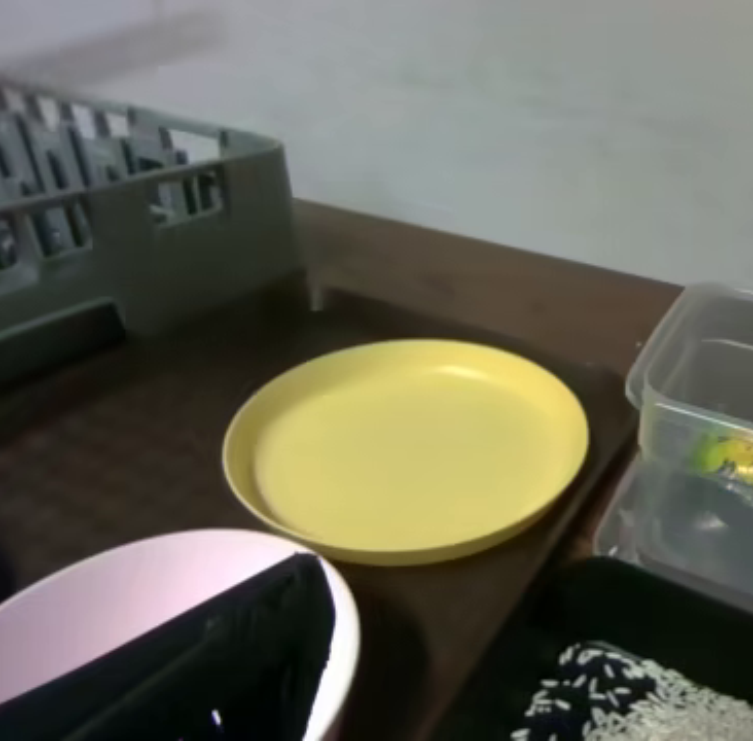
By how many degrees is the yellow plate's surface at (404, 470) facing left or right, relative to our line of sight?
Left by 7°.
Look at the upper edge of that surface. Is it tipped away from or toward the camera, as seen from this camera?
Away from the camera.
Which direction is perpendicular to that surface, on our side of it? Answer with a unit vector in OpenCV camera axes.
(-0.08, -0.85, -0.53)
